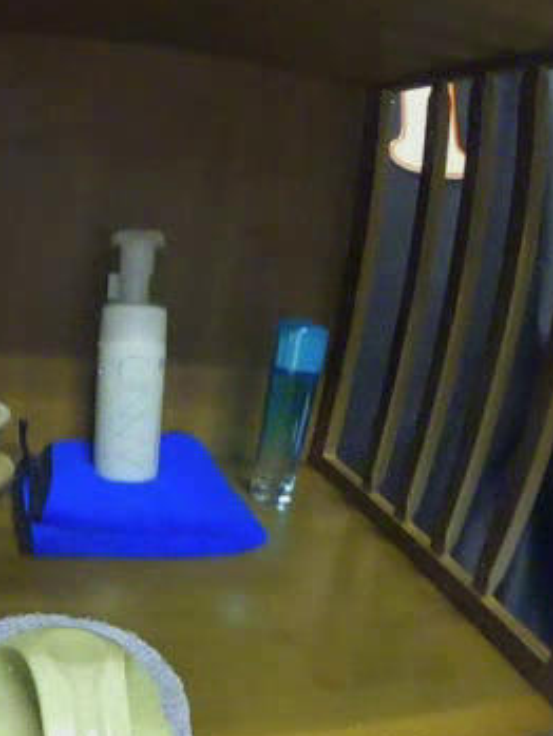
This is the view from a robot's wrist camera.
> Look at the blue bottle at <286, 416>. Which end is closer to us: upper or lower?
upper
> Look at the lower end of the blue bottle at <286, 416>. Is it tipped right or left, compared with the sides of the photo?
left
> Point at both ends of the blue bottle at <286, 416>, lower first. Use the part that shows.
<265, 512> and <305, 320>
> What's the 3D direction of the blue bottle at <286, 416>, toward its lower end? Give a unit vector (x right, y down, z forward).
x=-0.16, y=0.95, z=0.27
